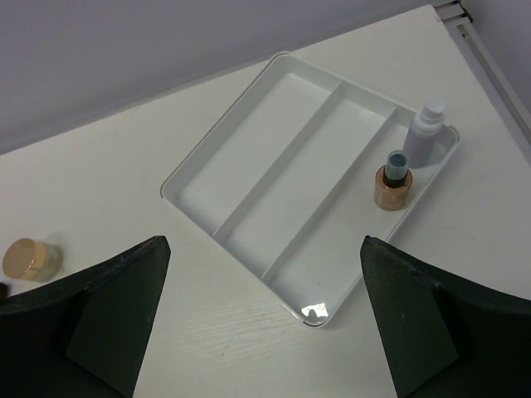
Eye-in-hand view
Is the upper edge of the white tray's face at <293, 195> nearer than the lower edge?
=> No
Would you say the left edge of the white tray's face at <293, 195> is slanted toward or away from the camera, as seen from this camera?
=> Away from the camera
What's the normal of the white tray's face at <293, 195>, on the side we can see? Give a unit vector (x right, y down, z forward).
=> x=-0.25, y=-0.36, z=-0.90
